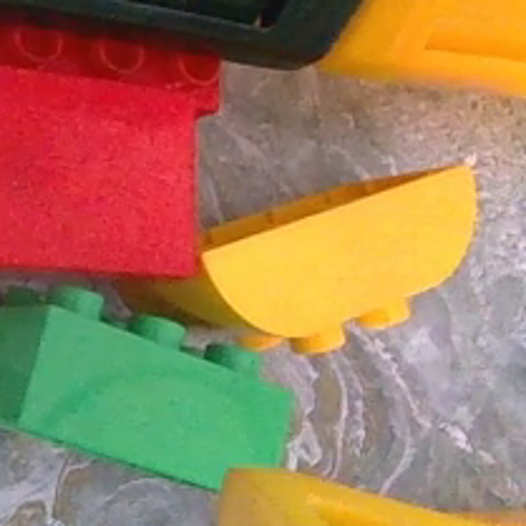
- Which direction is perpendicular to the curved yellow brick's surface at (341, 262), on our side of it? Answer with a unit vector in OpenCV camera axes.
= x=0.63, y=-0.05, z=-0.78
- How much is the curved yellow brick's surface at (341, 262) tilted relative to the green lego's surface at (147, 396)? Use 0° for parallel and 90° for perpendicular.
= 1 degree.
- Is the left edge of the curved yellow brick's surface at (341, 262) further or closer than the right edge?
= Closer.
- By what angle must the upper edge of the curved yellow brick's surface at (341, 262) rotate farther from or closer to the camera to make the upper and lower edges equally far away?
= Turn it 4 degrees closer to the camera.
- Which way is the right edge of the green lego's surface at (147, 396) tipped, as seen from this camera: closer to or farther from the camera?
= Farther from the camera.
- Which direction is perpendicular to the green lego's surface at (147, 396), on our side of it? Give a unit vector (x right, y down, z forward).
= x=0.62, y=-0.05, z=-0.79
